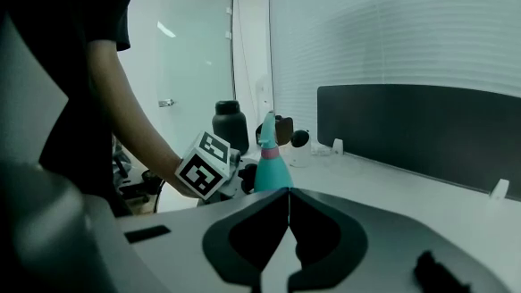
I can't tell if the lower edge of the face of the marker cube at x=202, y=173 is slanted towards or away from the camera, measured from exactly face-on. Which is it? away from the camera
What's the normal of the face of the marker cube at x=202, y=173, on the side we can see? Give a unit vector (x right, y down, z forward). (-0.07, 0.35, -0.93)
